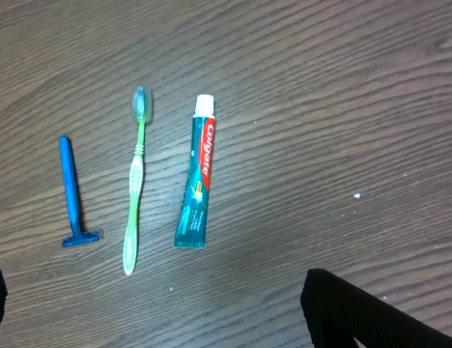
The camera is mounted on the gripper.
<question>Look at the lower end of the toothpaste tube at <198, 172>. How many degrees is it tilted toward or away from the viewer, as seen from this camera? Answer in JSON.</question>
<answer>{"direction": "toward", "degrees": 2}</answer>
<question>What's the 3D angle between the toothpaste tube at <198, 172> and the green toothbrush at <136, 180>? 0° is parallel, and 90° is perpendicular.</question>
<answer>2°</answer>
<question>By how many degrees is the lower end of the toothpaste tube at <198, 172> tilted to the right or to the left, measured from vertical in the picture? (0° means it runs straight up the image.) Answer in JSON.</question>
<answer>{"direction": "left", "degrees": 6}</answer>
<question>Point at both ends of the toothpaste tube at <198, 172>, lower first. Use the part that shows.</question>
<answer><190, 249> and <206, 95></answer>
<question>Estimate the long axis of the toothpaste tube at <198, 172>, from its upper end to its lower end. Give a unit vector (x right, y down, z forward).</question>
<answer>x=-0.10, y=0.99, z=-0.04</answer>
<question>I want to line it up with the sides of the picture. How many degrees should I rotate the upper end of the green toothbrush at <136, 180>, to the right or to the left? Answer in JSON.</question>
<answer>{"turn": "left", "degrees": 5}</answer>
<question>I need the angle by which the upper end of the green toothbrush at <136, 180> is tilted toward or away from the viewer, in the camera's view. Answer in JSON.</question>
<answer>{"direction": "away", "degrees": 1}</answer>
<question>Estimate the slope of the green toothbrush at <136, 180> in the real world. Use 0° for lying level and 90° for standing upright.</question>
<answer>1°</answer>
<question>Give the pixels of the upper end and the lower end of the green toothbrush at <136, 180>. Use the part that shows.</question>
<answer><145, 86> and <127, 275></answer>
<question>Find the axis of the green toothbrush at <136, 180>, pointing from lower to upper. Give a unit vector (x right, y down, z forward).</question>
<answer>x=0.08, y=-1.00, z=0.06</answer>
